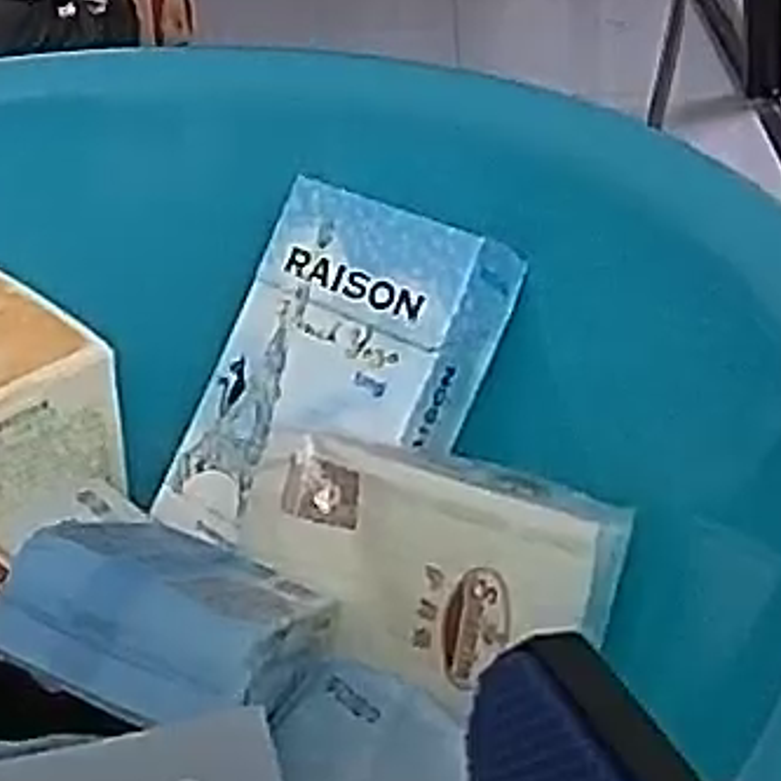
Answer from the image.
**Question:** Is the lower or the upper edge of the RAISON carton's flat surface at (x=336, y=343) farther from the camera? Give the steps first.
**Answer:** Normal (right, down, forward): x=-0.51, y=-0.21, z=-0.84
Result: the upper edge

